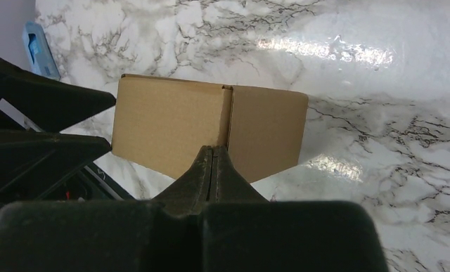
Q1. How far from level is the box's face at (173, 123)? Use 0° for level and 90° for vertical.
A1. 3°

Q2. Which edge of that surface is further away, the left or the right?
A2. left

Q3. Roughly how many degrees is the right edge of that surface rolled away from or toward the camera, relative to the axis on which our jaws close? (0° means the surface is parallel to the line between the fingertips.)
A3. toward by 39°

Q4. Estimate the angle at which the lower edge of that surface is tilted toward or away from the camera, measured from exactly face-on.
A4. away by 2°

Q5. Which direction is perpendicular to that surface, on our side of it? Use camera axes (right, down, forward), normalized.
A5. [-0.64, 0.06, -0.77]

